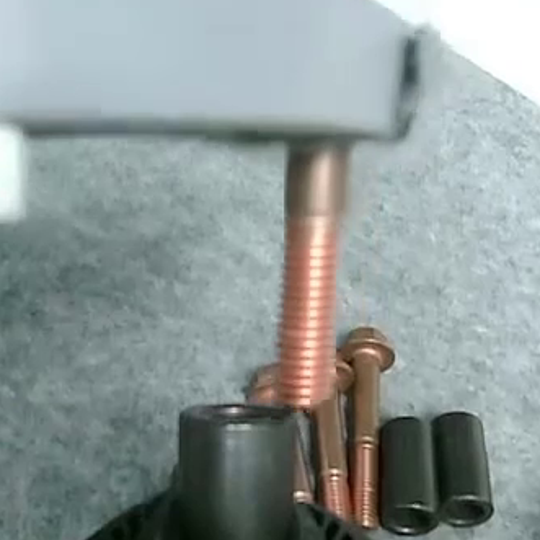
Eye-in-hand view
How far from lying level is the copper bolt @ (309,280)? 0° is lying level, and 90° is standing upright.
55 deg.
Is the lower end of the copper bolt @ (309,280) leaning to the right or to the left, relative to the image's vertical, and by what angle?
4 deg to the left.
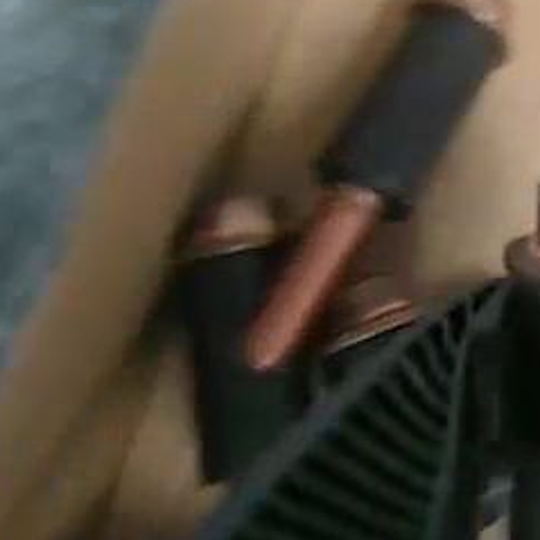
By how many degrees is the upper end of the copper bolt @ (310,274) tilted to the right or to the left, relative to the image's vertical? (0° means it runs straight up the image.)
30 deg to the right.
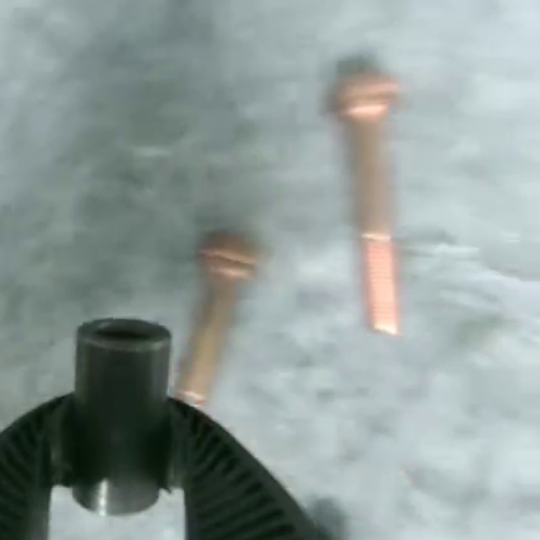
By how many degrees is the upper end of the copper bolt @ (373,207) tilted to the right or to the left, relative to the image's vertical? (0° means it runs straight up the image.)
5 deg to the left.
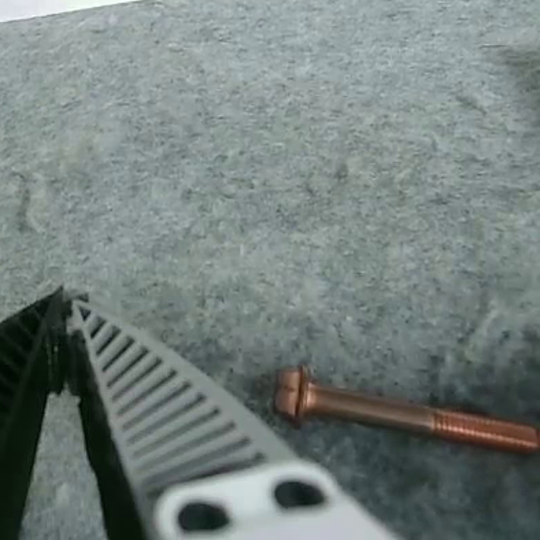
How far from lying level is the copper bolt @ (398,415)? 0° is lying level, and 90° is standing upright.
2 deg.
